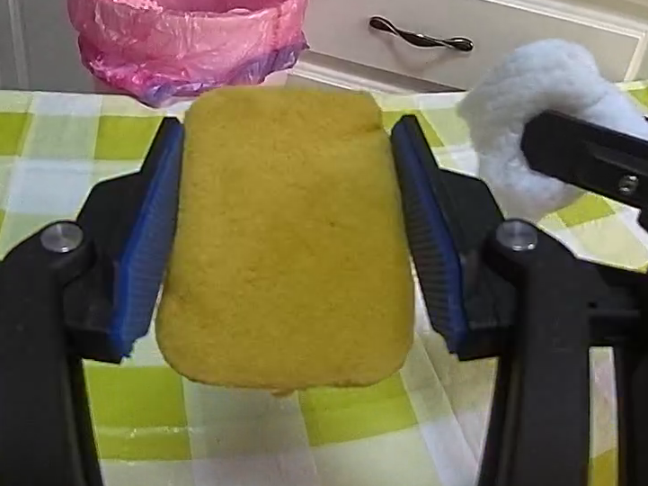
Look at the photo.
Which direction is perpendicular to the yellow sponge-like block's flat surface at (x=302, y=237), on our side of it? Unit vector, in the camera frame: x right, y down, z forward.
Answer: (0.07, -0.26, -0.96)
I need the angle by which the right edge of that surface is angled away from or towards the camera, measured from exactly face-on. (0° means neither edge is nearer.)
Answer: away by 2 degrees
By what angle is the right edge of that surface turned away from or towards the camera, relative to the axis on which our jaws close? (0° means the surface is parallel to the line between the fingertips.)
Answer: 0 degrees
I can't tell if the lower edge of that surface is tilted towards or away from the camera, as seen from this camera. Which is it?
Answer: towards
